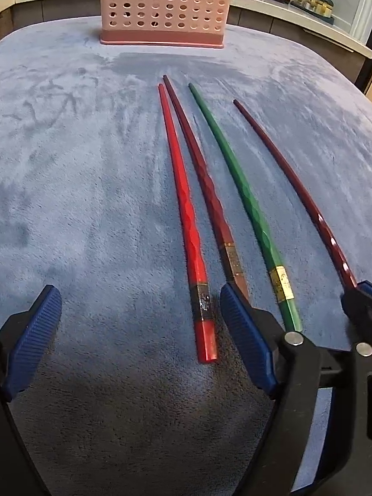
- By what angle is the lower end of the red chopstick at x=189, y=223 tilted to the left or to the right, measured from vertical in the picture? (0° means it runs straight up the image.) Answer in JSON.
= {"direction": "right", "degrees": 10}
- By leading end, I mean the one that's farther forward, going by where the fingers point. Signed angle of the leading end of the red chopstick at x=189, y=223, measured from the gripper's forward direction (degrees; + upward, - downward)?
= 40
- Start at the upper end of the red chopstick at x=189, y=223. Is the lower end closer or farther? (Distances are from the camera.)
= Closer
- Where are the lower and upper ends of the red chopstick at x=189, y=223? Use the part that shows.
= x=208, y=363 and x=160, y=83
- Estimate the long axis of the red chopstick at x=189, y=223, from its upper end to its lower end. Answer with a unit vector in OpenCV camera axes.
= (0.13, 0.88, -0.45)
